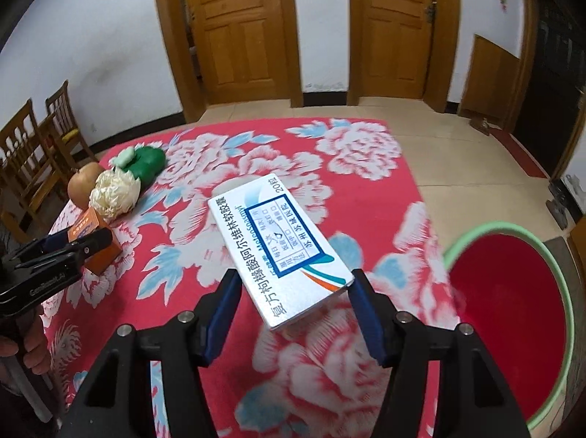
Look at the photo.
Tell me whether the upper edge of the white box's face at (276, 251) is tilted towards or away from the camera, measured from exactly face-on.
away from the camera
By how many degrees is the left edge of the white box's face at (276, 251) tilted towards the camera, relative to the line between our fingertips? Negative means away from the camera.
-1
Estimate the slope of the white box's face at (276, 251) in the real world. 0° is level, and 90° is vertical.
7 degrees
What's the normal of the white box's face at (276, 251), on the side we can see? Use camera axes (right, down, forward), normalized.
x=-0.02, y=-0.55, z=-0.83
